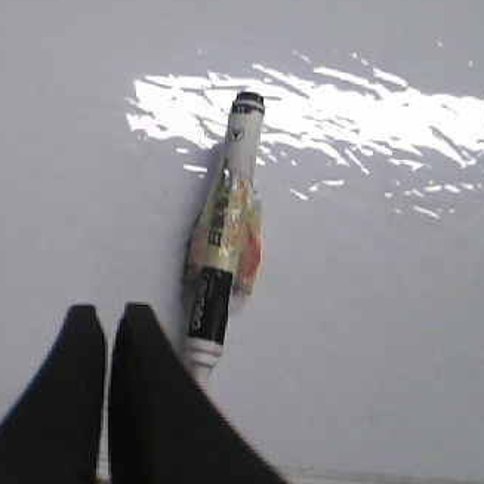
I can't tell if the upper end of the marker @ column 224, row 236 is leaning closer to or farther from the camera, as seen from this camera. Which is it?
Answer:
farther
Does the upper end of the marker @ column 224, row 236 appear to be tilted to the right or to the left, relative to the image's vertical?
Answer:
right
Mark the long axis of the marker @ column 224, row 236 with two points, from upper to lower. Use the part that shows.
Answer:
column 251, row 92 and column 196, row 386
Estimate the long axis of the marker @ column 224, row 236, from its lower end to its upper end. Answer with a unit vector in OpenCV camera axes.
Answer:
(0.18, -0.95, 0.27)
